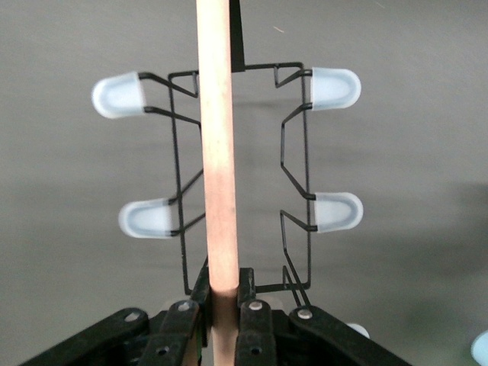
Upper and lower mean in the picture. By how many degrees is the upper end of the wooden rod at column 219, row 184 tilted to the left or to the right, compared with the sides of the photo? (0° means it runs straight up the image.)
Left by 2°
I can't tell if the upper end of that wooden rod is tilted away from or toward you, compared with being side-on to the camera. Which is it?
Toward
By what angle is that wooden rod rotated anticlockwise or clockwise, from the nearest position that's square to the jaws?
0°
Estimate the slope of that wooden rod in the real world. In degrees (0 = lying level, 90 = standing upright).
2°
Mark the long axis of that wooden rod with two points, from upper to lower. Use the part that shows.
column 213, row 0 and column 225, row 365
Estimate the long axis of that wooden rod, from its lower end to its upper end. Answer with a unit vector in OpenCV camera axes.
[-0.02, -0.98, -0.18]
